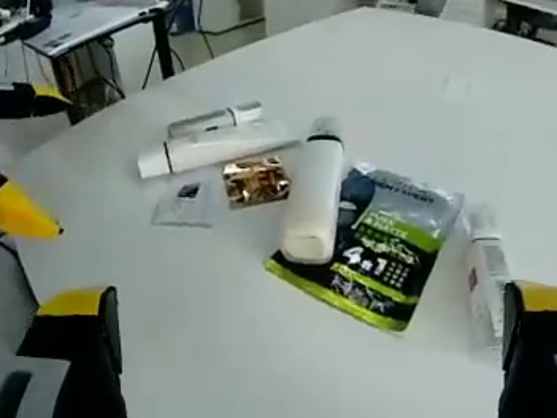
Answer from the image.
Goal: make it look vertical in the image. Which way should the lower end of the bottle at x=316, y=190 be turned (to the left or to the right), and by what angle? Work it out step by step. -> Ends: lower x=302, y=262; upper x=329, y=118
Result: turn it 11° right
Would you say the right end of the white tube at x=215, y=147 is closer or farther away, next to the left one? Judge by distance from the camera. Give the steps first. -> Ends: right x=293, y=129; left x=137, y=165
Axis, left to right (right, down, forward): x=0.90, y=-0.29, z=0.34
Result: farther away
